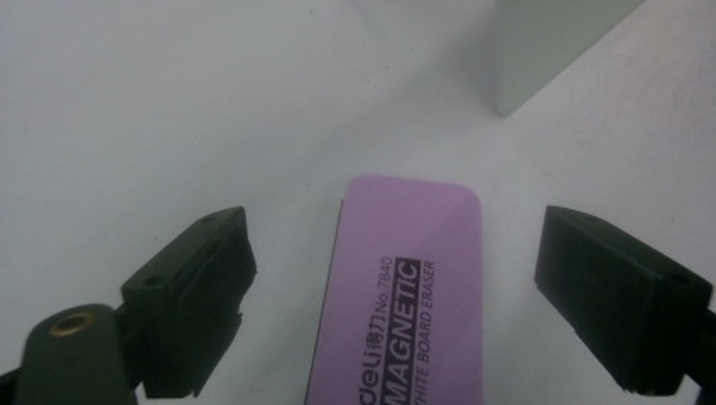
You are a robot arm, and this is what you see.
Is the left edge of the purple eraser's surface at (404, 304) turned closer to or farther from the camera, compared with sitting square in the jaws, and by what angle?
closer to the camera by 1°
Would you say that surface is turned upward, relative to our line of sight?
yes
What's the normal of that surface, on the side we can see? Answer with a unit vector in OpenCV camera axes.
[0.02, -0.45, -0.90]
